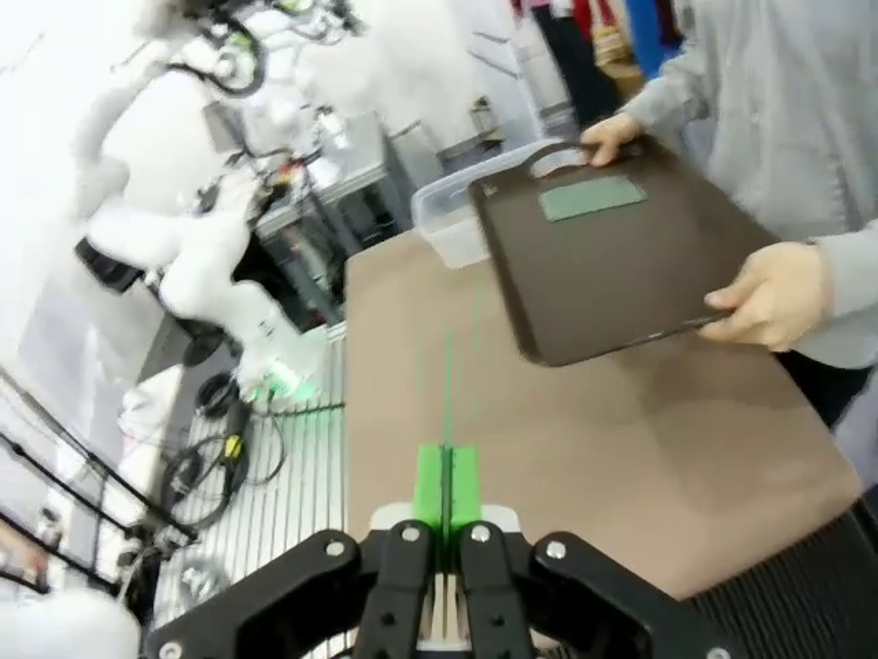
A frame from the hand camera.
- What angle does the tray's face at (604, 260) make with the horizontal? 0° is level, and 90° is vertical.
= 5°
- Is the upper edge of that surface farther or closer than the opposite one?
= Farther
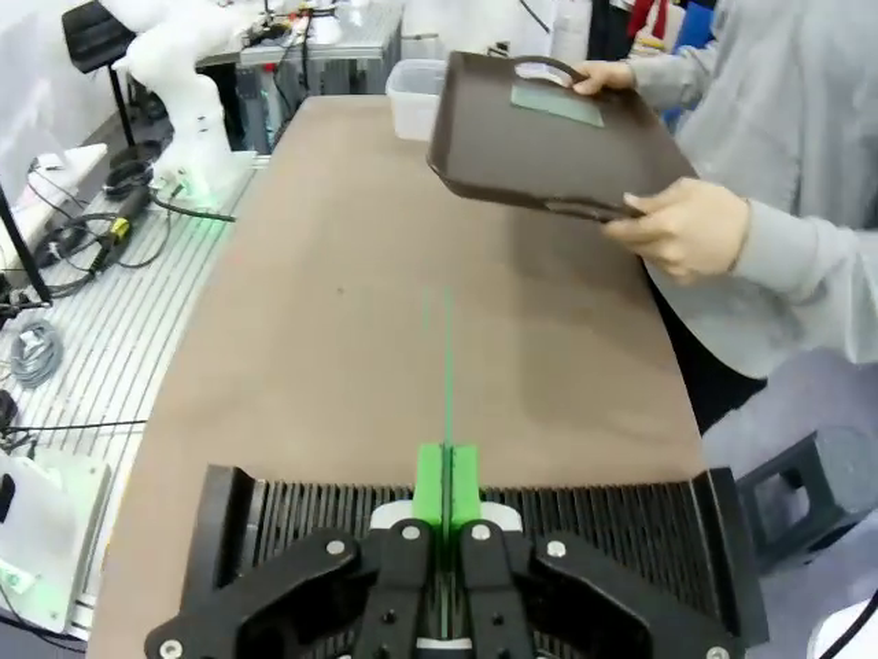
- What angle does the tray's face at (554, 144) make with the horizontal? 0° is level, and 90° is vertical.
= 7°
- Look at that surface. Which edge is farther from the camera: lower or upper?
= The upper edge
